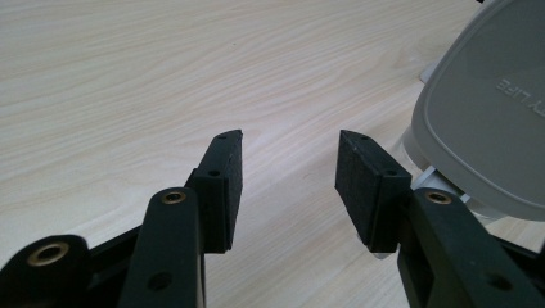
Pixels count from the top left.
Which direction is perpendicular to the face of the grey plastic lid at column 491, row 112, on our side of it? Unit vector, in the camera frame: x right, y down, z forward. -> (-0.76, 0.46, -0.46)
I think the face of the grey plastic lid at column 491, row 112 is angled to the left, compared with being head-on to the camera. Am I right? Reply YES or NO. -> YES
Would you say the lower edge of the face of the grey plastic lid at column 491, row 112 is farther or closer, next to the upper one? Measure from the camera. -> Farther
